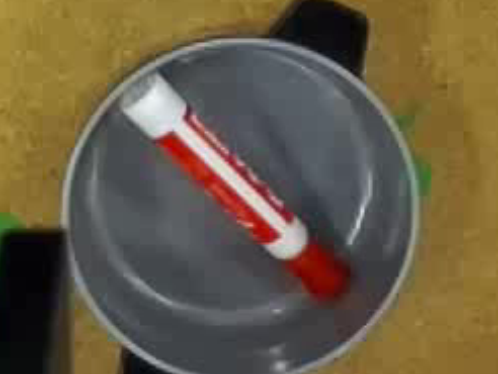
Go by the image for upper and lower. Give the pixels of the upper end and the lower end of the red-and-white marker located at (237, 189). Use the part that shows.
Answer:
(134, 86) and (341, 293)
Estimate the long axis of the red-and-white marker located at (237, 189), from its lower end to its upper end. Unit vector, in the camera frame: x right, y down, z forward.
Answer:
[-0.64, -0.65, -0.42]
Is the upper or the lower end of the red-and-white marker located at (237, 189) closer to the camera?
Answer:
the upper end
